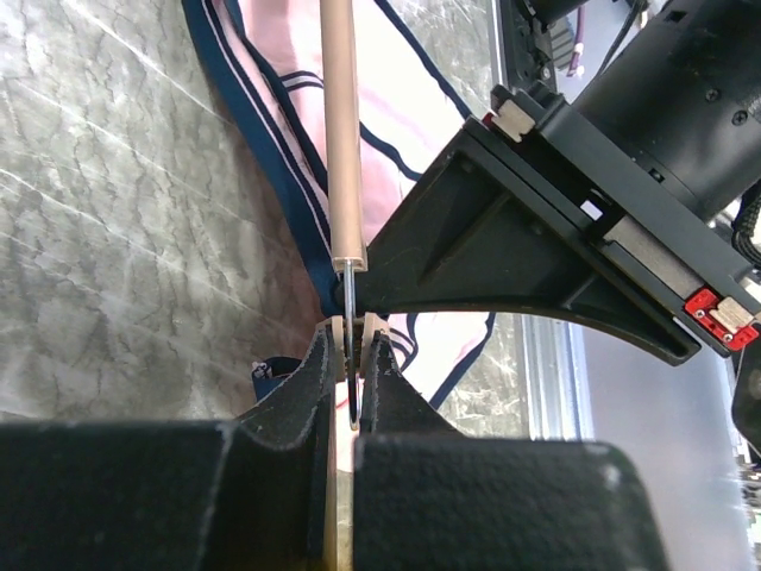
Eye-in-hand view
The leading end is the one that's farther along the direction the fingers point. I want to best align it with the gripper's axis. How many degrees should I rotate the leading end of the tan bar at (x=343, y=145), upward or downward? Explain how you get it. Ends: upper (x=339, y=0); lower (x=347, y=271)
Axis, lower to upper (right, down, forward): x=-0.03, y=-1.00, z=-0.01
Fingers: x=0.01, y=-0.77, z=0.64
Result: turn it 41° down
